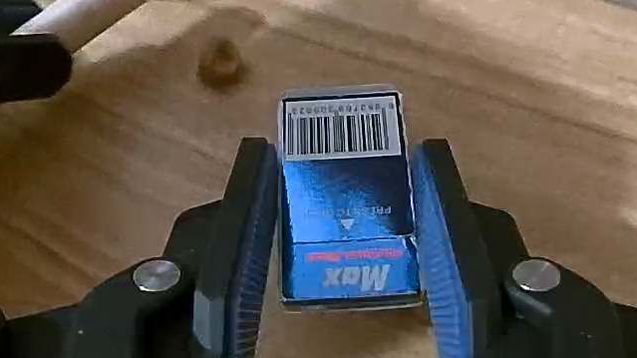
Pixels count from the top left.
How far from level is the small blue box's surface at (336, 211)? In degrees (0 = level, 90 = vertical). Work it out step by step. Normal (right, down, forward): x=-0.07, y=-0.39, z=-0.92
Up: x=-0.12, y=-0.44, z=-0.89
Result: 5 deg
